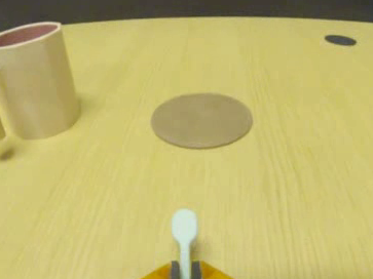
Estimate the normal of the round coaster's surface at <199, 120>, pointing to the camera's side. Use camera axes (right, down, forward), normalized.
x=-0.04, y=-0.79, z=-0.61

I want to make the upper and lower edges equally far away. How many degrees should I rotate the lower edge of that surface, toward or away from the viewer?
turn it away from the viewer by 56 degrees

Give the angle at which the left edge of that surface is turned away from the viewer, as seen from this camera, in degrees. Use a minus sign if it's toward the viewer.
2

